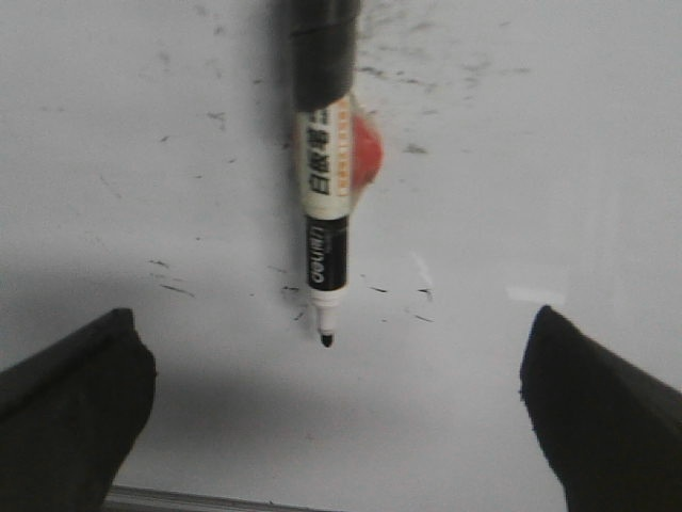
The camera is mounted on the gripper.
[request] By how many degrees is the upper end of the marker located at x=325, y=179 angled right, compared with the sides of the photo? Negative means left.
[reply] -1
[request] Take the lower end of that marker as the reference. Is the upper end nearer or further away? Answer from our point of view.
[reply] Nearer.
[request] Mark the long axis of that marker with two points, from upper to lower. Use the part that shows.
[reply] x=322, y=0 and x=328, y=346
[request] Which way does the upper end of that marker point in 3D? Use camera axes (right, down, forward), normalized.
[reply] x=0.00, y=-0.85, z=-0.52
